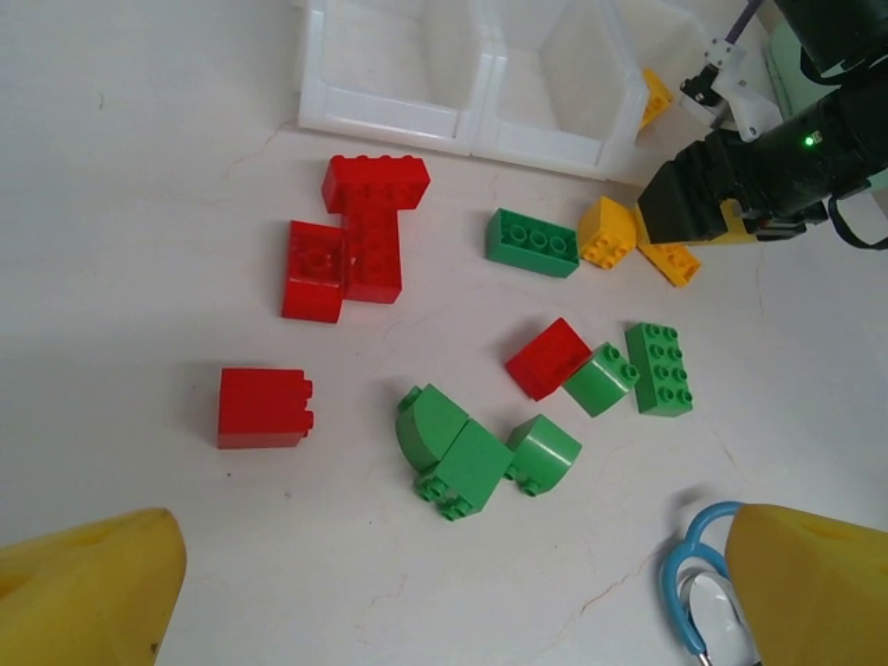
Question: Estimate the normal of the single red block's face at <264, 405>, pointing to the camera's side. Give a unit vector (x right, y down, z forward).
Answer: [0.37, -0.36, -0.85]

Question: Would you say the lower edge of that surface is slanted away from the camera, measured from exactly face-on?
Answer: no

